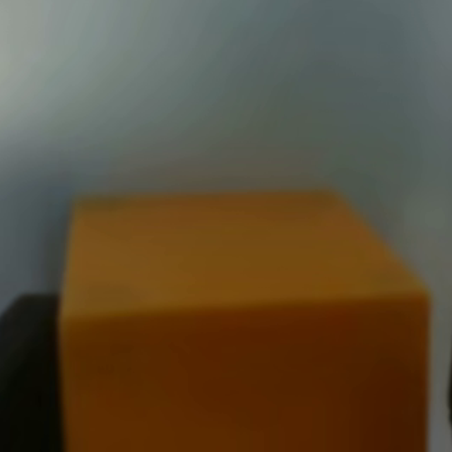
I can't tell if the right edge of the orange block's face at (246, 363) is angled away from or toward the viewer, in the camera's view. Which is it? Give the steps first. Normal (right, down, forward): [0.13, 0.24, -0.96]
Result: away from the viewer
